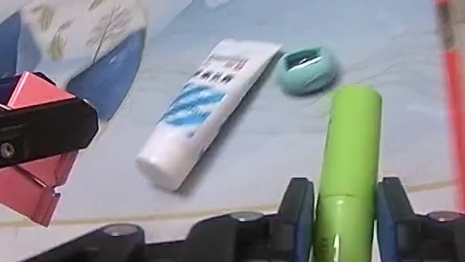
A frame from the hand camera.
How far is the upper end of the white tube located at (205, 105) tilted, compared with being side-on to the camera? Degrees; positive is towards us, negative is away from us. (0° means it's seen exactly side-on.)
-28
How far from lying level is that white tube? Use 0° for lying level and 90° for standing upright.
7 degrees
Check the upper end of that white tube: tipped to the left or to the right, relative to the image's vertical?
right
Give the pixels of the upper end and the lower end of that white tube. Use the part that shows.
(262, 30) and (149, 181)
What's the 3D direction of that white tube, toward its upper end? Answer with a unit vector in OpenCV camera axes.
[0.51, -0.73, 0.45]
